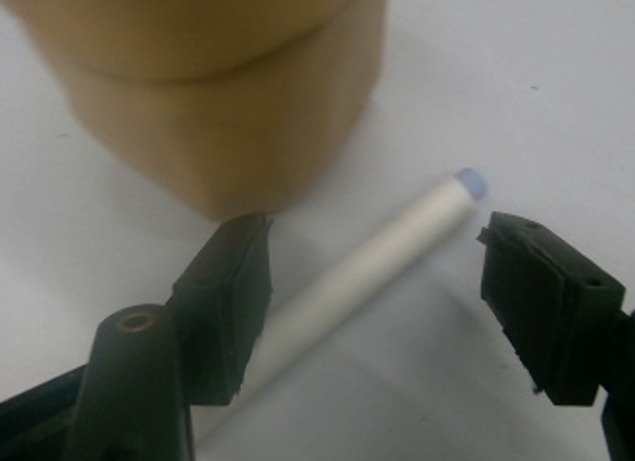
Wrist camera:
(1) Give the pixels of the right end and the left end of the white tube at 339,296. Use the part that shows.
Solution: 477,174 and 188,429
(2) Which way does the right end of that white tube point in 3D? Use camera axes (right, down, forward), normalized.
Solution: x=0.75, y=-0.60, z=0.27
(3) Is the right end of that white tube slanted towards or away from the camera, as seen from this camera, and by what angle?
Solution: 15 degrees away
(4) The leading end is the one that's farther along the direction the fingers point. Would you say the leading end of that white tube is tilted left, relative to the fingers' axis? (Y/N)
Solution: N
